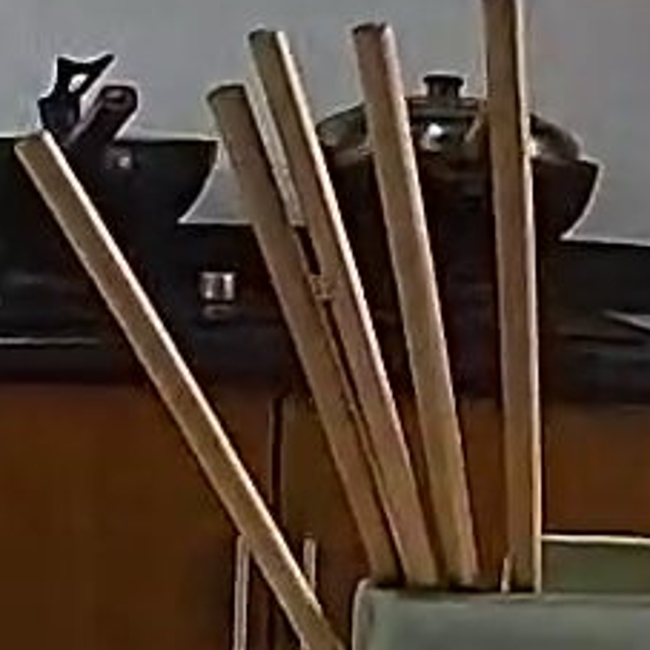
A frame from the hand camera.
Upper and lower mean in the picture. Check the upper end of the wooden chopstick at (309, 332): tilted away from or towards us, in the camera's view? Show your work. Ends: upper (226, 84); lower (387, 581)
Axis, lower to upper (right, down, forward): (-0.27, -0.88, -0.38)
Result: Towards us.
